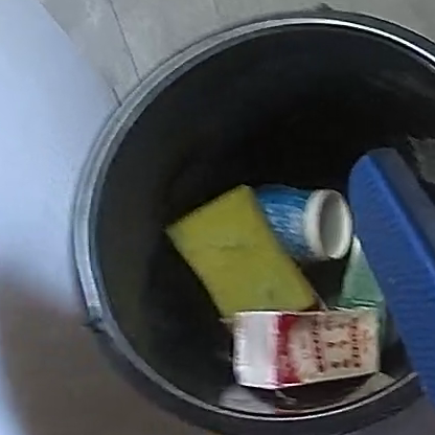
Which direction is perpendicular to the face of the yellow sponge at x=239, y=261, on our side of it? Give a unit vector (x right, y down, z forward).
[-0.04, 0.09, -0.99]
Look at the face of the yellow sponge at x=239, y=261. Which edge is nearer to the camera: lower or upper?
Upper
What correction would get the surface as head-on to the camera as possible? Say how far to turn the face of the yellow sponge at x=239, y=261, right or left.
0°
